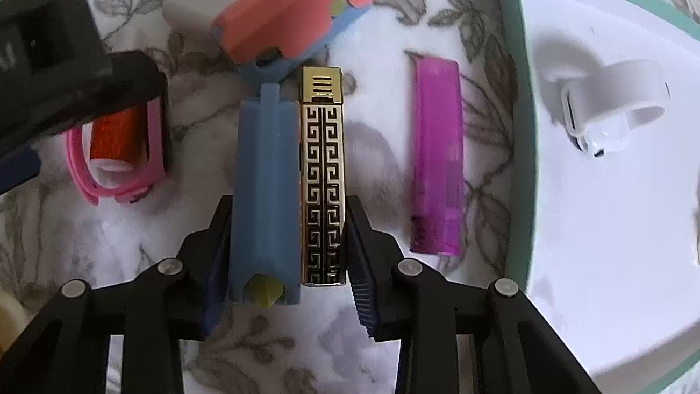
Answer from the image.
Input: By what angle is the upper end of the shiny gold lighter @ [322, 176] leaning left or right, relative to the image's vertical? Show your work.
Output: Ends: upper [316, 66]; lower [325, 286]
Result: left by 2 degrees
